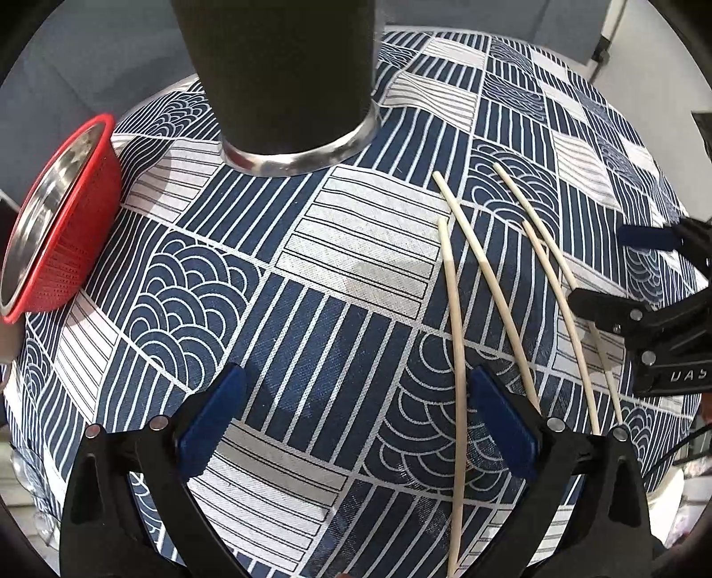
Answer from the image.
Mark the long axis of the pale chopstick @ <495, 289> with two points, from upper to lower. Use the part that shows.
<434, 172> and <536, 414>
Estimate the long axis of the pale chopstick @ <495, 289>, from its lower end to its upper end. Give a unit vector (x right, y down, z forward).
x=-0.30, y=-0.91, z=0.30
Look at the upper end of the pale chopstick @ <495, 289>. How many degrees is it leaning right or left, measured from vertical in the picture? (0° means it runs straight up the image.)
23° left
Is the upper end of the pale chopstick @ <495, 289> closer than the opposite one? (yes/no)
no
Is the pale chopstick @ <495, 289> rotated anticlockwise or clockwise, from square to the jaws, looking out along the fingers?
anticlockwise
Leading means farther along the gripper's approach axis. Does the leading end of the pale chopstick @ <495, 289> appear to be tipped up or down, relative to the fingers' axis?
up
